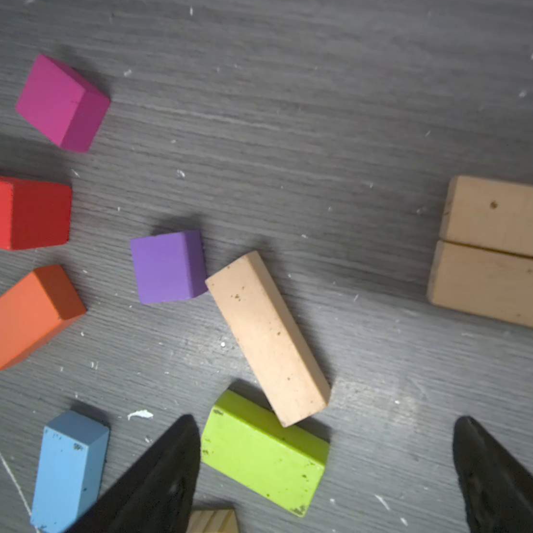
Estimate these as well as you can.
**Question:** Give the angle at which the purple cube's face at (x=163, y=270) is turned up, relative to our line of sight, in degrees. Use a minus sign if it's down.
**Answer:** -14

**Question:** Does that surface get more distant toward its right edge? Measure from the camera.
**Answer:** nope

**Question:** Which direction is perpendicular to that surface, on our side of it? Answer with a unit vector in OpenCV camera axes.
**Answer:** x=-0.31, y=0.19, z=-0.93

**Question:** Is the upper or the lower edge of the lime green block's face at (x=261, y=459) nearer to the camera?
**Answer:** the upper edge

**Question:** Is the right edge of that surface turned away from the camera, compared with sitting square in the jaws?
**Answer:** nope

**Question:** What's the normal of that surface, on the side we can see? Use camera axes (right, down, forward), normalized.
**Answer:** x=-0.35, y=0.15, z=-0.92

